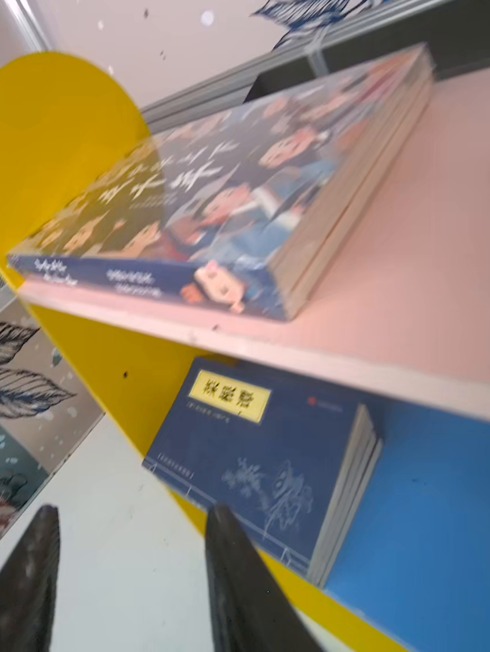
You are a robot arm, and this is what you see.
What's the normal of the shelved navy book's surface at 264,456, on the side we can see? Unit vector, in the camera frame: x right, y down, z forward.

x=-0.46, y=-0.51, z=-0.72

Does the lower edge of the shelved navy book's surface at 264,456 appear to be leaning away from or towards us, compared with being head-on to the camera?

towards us

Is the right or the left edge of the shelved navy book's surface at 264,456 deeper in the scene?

the left edge

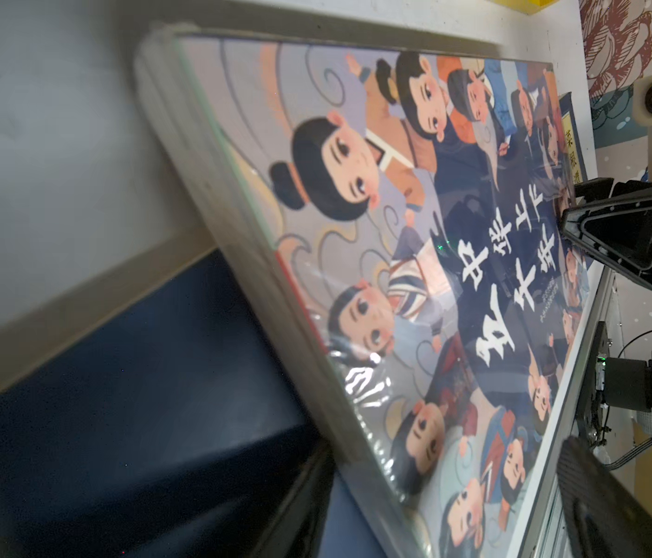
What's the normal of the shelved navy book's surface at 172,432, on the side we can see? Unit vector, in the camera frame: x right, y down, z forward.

x=0.50, y=0.01, z=-0.86

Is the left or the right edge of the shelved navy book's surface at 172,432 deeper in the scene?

the right edge

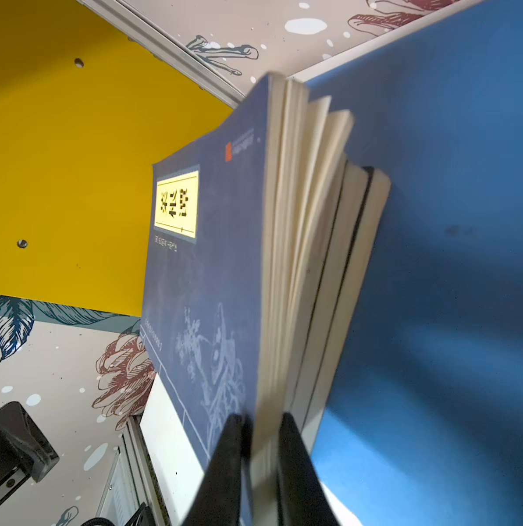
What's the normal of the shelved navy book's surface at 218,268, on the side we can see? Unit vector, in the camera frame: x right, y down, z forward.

x=-0.87, y=-0.04, z=-0.49

